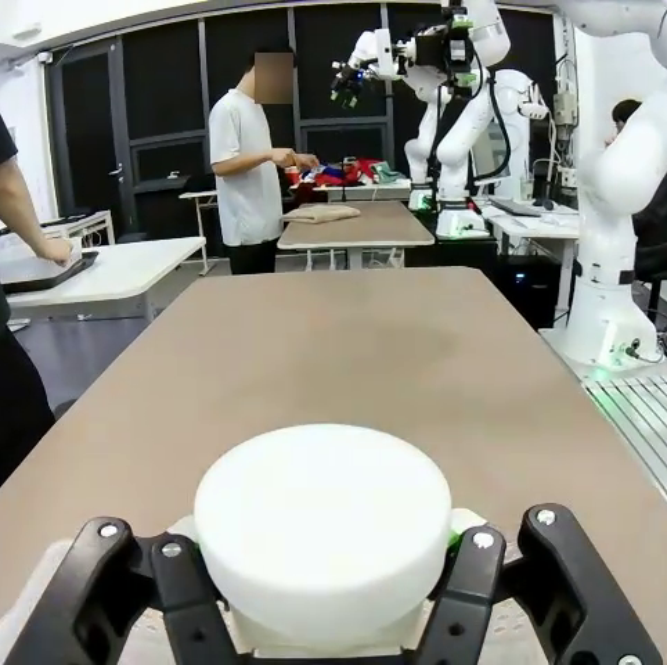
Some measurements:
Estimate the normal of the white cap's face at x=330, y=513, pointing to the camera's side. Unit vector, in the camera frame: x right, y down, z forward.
x=-0.05, y=-0.90, z=-0.42
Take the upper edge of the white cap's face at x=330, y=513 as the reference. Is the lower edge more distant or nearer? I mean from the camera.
Nearer.
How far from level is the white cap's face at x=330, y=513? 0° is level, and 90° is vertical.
4°.
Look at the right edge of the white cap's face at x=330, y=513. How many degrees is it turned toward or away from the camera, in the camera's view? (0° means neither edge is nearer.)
4° toward.
